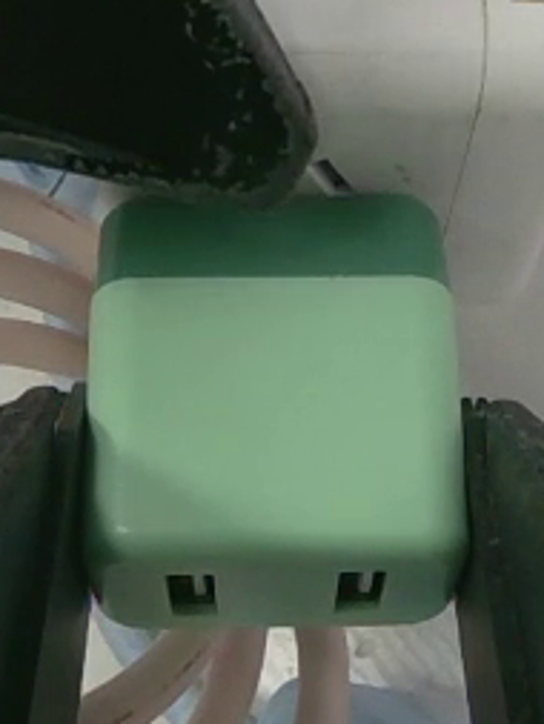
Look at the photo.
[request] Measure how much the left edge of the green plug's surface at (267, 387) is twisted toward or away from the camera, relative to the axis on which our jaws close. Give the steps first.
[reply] Normal (right, down, forward): [-0.01, -0.43, -0.90]
Line between the fingertips: [1.00, 0.00, -0.01]
Result: 0°.
